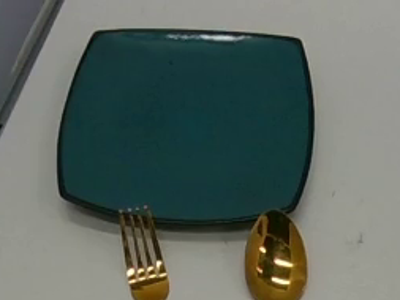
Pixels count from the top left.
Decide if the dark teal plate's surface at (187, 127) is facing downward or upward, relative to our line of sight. Up.
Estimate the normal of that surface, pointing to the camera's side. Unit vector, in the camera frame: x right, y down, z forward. x=-0.03, y=-0.66, z=-0.75
